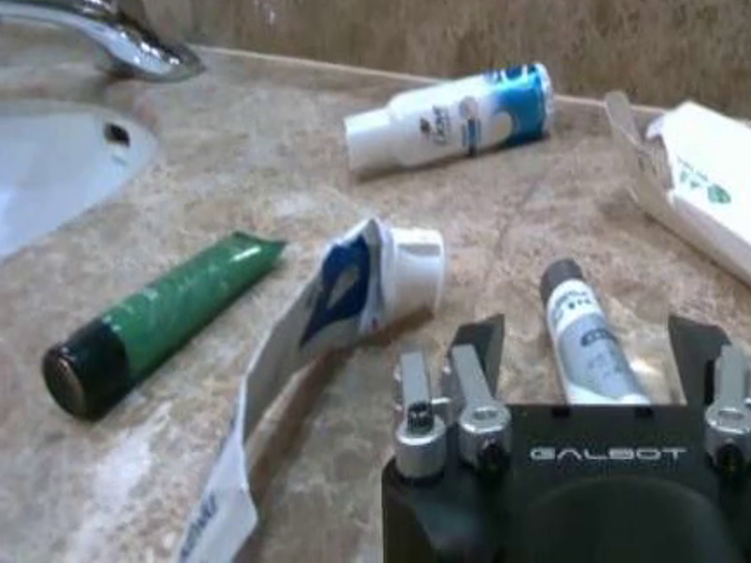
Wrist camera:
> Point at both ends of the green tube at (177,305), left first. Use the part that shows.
(53,397) and (277,230)
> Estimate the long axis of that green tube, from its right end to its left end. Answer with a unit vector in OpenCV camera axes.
(-0.56, 0.46, -0.69)
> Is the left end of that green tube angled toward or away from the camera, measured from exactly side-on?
toward the camera
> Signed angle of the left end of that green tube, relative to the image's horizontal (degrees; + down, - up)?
37
